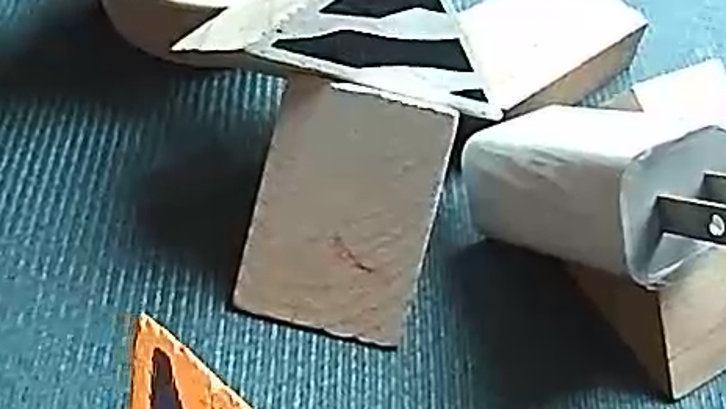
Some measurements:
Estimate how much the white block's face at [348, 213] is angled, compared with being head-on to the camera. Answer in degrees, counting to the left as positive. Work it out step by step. Normal (right, down, forward): [0.02, 0.05, -1.00]
Result: 0
